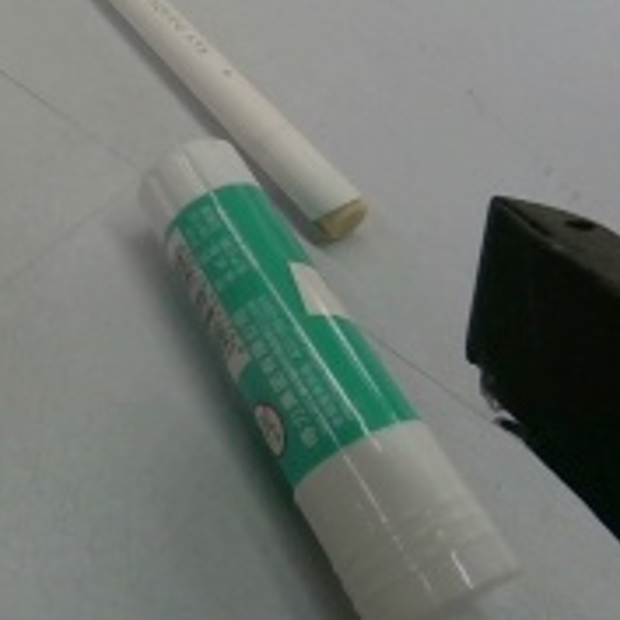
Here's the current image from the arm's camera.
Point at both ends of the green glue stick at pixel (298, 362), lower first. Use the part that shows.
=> (446, 613) and (175, 154)
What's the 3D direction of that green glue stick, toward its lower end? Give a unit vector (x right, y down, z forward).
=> x=0.49, y=0.80, z=-0.35
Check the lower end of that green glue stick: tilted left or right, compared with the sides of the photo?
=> right
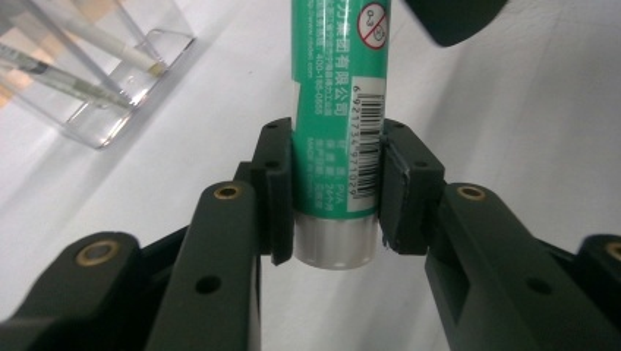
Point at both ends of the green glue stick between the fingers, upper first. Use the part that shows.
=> (342, 0) and (334, 267)
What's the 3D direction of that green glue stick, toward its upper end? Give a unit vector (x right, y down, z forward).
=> x=0.01, y=-0.97, z=-0.24
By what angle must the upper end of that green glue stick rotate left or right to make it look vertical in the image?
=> turn it 2 degrees left
